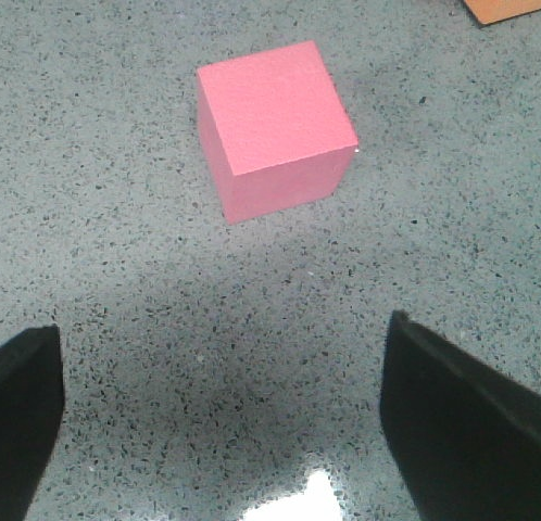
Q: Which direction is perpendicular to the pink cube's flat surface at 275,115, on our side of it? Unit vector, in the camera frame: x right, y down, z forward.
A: (0.11, -0.29, -0.95)
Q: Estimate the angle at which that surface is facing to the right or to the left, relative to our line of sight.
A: Right by 8°
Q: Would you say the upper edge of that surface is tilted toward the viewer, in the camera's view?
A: No
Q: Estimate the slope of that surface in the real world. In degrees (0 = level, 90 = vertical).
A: 0°
